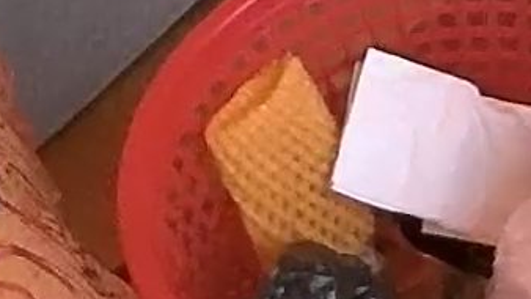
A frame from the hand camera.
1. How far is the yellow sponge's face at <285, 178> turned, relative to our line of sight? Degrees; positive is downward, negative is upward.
11
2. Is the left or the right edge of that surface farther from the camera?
Right.
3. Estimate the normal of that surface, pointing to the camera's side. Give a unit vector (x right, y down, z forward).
(0.47, 0.14, -0.87)
